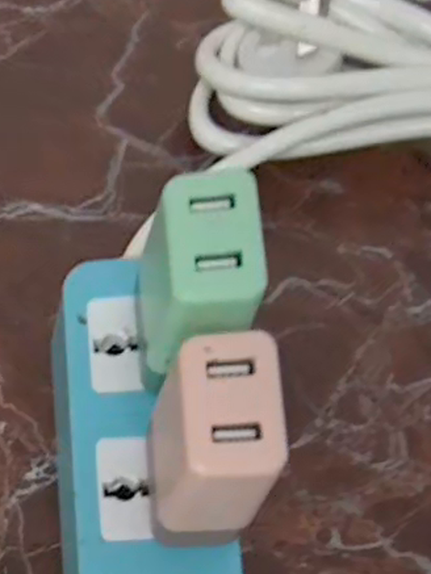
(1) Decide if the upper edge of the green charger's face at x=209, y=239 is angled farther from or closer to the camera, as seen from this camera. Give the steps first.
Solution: Normal (right, down, forward): x=0.20, y=-0.58, z=-0.79
Result: farther
